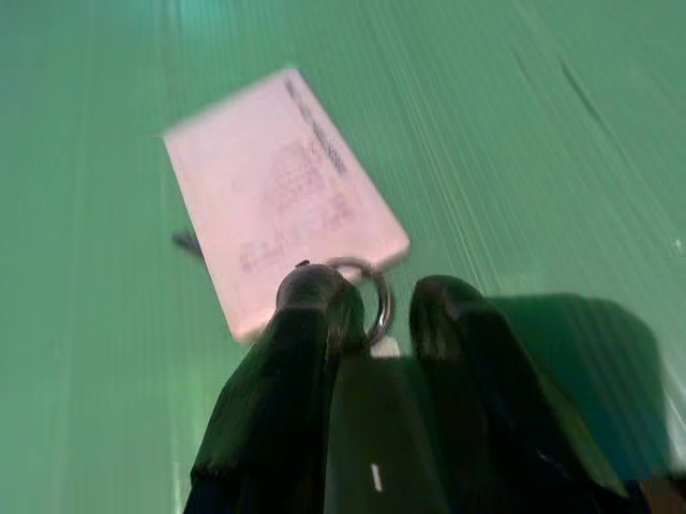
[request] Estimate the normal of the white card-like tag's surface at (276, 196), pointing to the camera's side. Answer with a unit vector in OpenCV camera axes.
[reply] [-0.29, -0.36, -0.89]
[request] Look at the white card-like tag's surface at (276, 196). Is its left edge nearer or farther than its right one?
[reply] Farther.
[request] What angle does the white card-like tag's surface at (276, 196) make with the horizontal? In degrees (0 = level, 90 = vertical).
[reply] 2°.
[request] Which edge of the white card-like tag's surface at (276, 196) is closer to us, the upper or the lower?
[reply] The lower edge.
